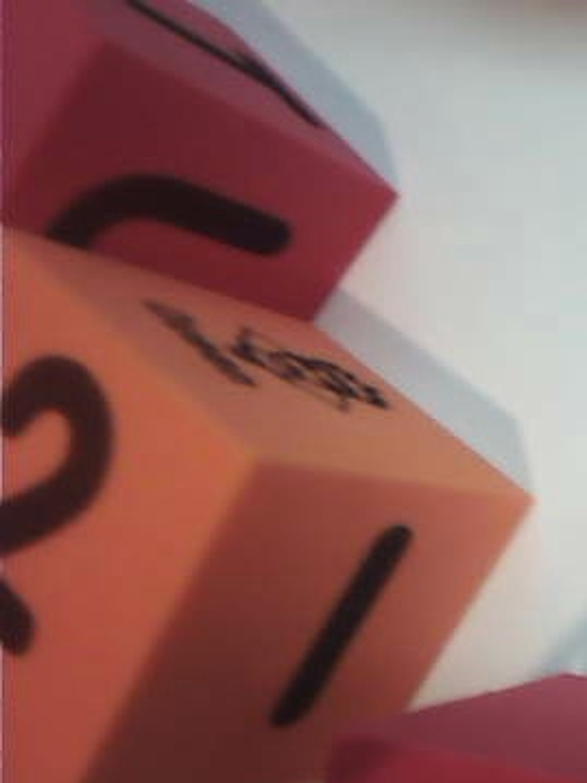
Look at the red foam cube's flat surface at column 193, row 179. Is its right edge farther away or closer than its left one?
Farther away.
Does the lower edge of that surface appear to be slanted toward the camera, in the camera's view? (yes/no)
No.
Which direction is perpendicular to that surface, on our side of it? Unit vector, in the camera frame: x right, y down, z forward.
[0.53, 0.55, -0.65]
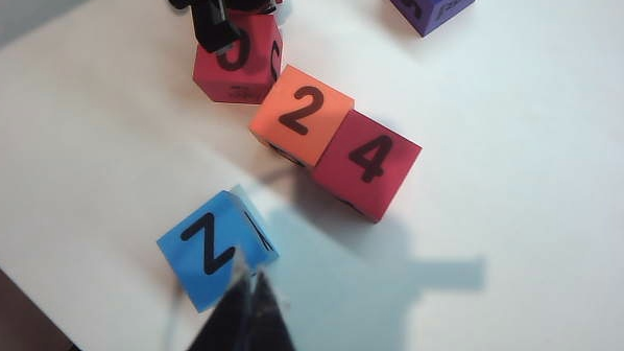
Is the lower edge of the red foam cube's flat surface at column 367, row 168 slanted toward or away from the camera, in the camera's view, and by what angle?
Toward the camera by 8 degrees.
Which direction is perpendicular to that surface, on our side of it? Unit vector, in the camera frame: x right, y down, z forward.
[-0.06, -0.13, -0.99]
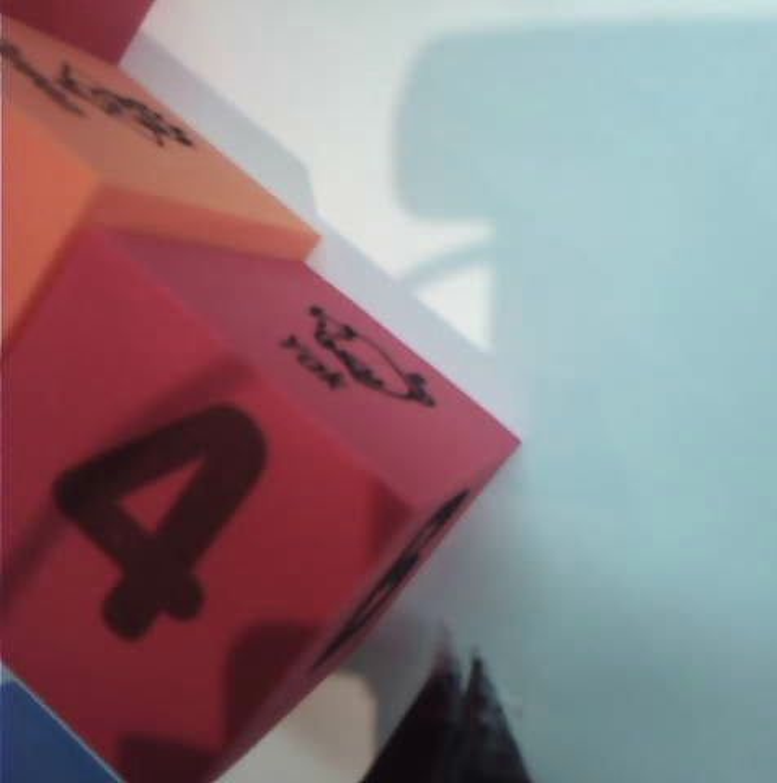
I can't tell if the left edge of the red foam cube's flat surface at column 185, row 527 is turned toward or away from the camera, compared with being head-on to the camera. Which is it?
Away from the camera.
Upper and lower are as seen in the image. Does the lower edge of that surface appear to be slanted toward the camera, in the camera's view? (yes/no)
No.
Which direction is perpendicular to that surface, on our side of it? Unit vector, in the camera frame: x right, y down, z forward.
[-0.37, 0.07, -0.93]
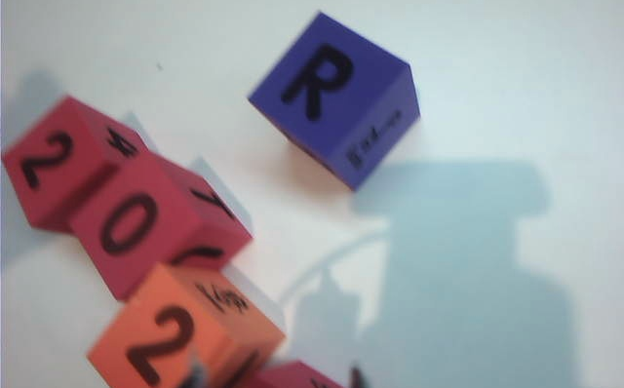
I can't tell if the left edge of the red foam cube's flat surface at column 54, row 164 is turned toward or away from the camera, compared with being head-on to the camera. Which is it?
Away from the camera.
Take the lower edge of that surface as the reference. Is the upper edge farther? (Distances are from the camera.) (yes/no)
Yes.
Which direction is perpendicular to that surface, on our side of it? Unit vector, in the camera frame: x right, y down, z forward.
[-0.31, -0.27, -0.91]
